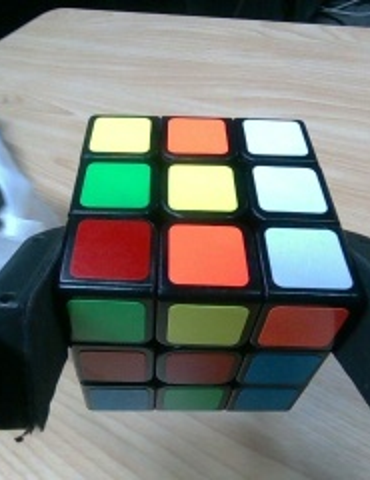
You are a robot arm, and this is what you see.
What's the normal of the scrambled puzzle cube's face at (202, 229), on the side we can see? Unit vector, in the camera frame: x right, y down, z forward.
[0.11, -0.56, -0.82]
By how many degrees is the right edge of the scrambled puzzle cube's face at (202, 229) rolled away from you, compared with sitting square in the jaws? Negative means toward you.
2
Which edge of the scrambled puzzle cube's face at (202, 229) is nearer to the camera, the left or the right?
The left edge.
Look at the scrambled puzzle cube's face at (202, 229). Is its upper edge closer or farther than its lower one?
Farther.
